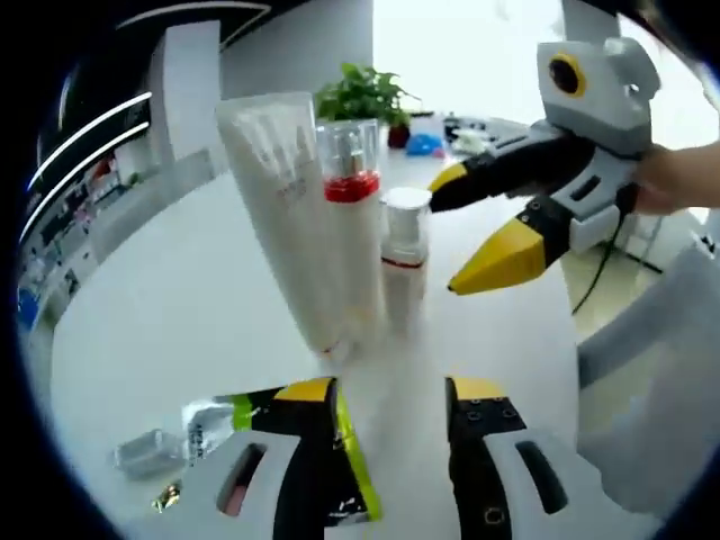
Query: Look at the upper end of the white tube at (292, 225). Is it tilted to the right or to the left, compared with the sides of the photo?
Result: left
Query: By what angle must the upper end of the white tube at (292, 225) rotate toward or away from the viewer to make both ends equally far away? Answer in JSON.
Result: {"turn": "away", "degrees": 31}
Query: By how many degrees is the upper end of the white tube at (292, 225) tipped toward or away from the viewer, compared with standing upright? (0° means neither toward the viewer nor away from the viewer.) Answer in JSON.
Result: {"direction": "away", "degrees": 4}
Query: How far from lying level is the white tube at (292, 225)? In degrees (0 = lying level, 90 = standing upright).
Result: 86 degrees
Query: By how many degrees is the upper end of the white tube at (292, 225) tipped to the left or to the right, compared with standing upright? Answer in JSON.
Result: {"direction": "none", "degrees": 0}
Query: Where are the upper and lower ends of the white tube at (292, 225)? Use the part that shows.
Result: (269, 87) and (334, 361)
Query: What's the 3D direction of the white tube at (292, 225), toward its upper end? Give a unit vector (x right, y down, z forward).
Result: [-0.11, -0.81, -0.57]
